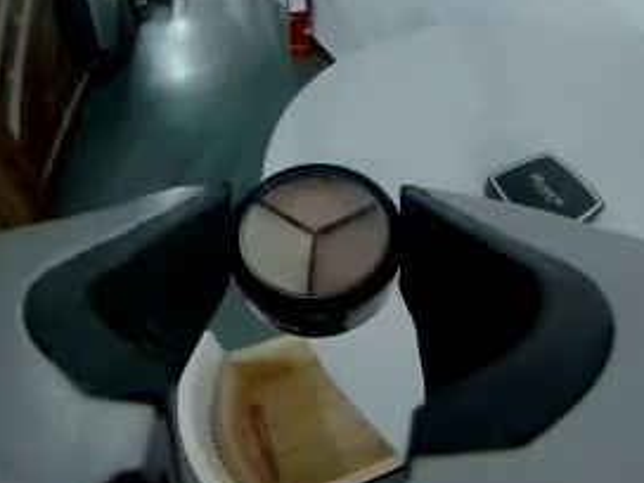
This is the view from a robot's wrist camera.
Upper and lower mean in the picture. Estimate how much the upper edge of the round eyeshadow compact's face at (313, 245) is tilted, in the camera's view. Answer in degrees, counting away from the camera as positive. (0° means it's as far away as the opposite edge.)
7
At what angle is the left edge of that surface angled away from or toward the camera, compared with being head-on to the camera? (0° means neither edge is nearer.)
2° away
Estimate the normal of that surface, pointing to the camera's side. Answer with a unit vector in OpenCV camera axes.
x=-0.01, y=-0.13, z=-0.99
